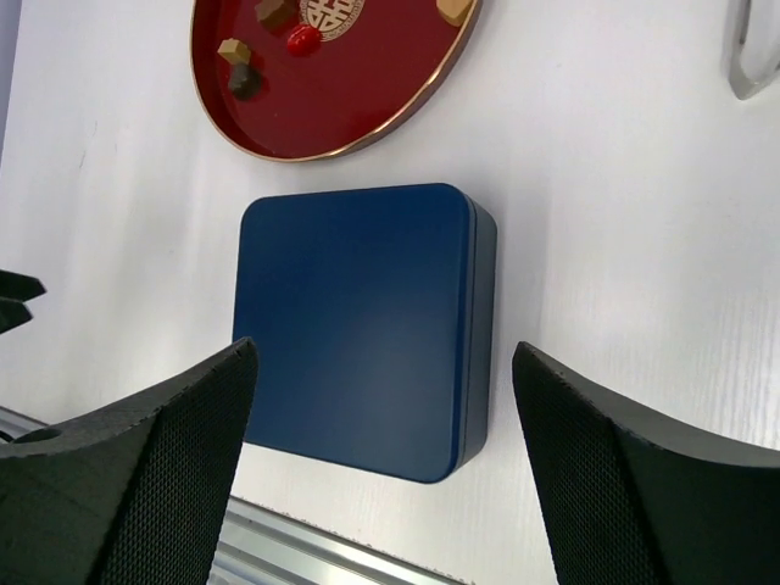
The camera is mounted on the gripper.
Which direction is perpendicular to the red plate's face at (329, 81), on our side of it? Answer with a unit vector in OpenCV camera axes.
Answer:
x=-0.46, y=-0.08, z=-0.89
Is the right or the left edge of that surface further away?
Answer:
the left edge
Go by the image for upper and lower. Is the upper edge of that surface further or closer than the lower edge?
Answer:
further
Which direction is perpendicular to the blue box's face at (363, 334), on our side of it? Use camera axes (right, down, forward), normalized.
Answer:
x=-0.45, y=-0.07, z=-0.89
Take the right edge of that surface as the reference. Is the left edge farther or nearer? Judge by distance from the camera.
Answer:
farther
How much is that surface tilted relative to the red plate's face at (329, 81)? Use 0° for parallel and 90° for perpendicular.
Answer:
1 degree
